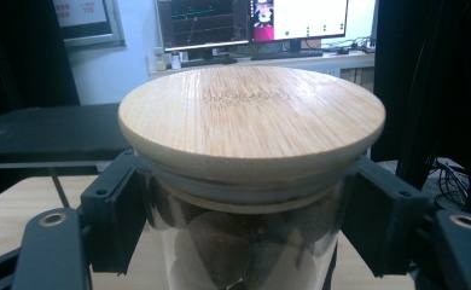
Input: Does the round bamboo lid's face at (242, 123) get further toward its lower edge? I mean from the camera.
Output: No.
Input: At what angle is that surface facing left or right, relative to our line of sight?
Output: Right by 4°.
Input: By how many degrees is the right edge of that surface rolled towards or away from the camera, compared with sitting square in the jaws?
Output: Towards the camera by 1°.
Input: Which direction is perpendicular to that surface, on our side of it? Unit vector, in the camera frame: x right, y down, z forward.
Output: [0.02, -0.86, -0.51]
